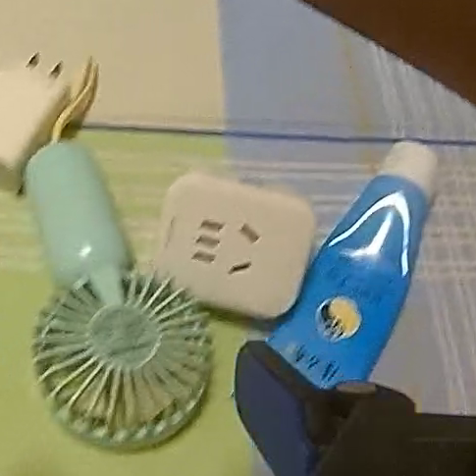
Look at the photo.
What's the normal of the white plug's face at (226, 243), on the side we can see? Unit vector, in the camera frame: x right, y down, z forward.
x=-0.01, y=0.24, z=-0.97
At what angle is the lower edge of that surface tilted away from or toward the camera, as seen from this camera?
14° away from the camera
